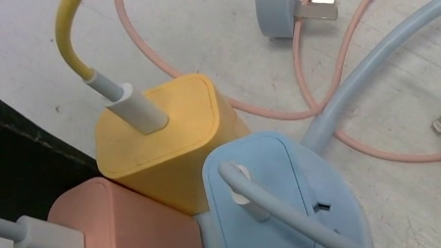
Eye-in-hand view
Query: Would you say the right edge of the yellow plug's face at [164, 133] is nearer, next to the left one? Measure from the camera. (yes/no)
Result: Yes.
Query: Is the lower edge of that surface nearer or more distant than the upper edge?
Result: Nearer.
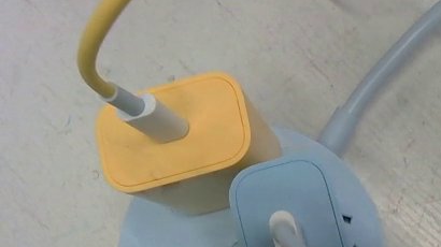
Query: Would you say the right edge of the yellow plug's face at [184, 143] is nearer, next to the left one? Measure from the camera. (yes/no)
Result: Yes.
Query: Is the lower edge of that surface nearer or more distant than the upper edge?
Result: Nearer.
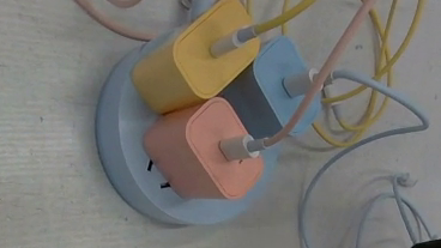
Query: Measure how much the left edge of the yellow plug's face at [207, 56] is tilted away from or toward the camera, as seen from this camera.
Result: 32° toward.
